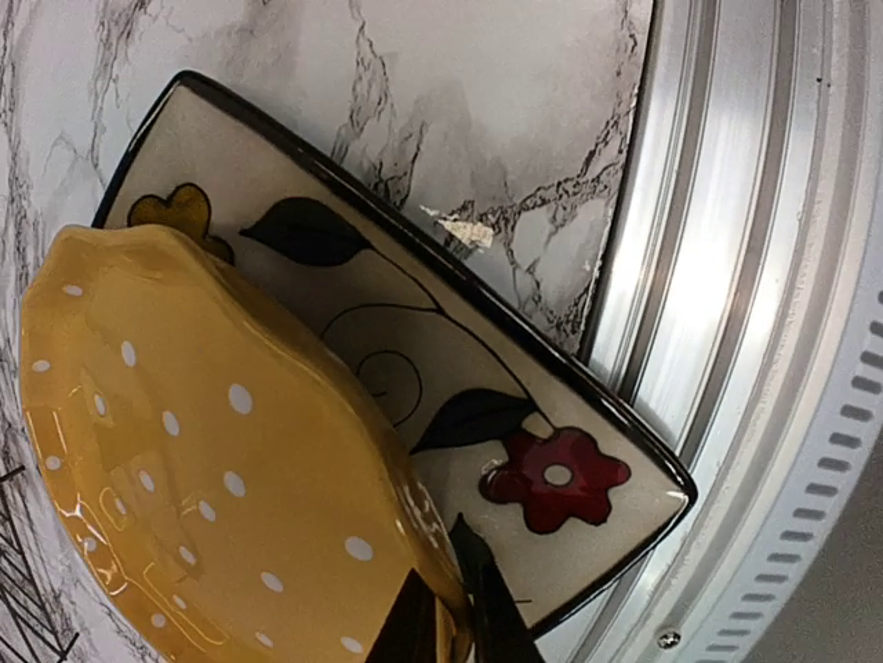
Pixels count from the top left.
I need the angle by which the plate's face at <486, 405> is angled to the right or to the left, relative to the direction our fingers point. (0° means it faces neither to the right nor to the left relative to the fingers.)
9° left

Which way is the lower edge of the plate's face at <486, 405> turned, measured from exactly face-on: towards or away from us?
away

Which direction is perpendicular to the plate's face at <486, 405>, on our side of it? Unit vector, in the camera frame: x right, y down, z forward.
[-0.19, 0.23, -0.95]

